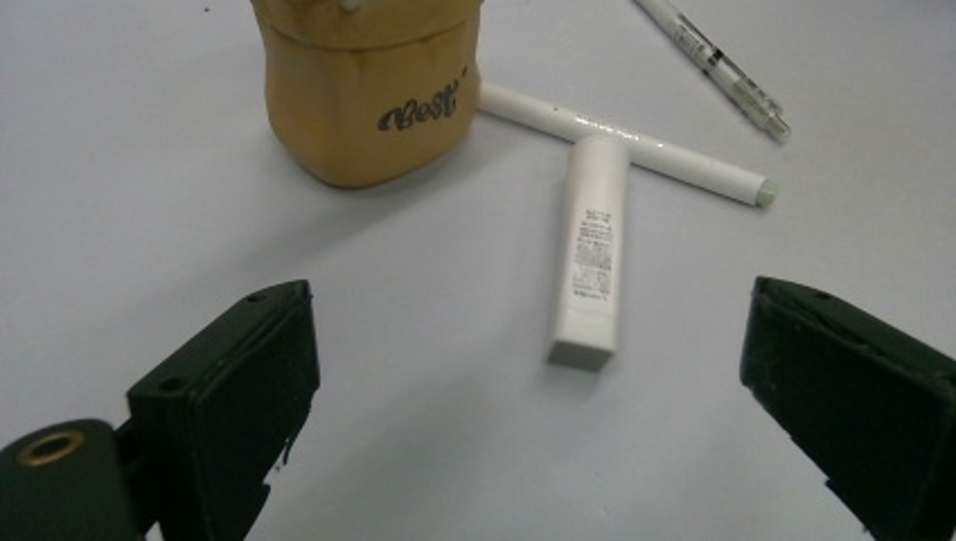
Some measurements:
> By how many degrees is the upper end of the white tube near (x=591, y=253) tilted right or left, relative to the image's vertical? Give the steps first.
Ends: upper (x=602, y=136); lower (x=579, y=368)
Result: Right by 5°.
